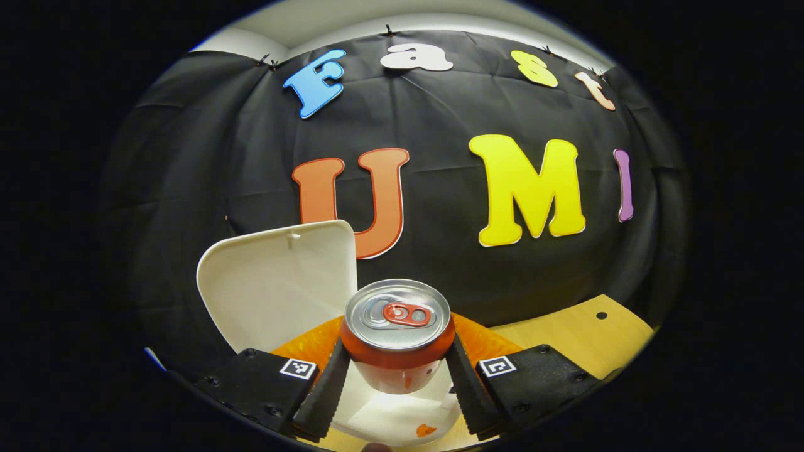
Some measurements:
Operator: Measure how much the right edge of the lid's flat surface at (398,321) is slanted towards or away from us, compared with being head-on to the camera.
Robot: away by 1 deg
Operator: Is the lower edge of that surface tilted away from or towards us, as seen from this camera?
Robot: towards
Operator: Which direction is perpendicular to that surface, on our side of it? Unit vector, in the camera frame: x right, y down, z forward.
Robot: (0.03, -0.79, -0.61)
